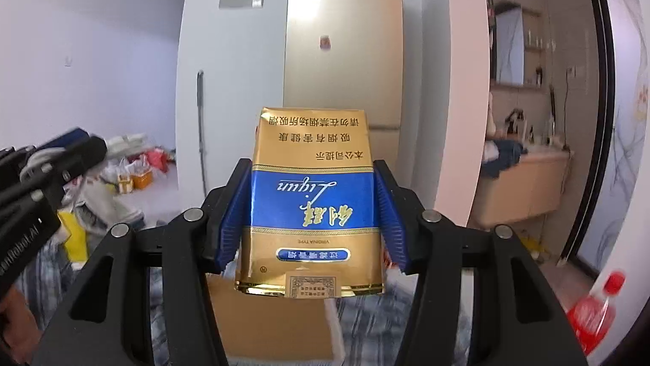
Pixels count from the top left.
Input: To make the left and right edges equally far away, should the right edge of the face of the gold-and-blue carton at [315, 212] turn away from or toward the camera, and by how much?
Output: turn it 2° toward the camera
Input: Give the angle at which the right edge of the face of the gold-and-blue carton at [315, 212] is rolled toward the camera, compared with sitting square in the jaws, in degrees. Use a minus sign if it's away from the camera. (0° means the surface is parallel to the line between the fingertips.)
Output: 0
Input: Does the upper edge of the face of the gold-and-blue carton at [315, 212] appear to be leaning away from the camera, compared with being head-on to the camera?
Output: yes
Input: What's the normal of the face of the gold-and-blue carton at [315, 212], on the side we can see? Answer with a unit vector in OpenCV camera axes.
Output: x=0.06, y=-0.37, z=-0.93
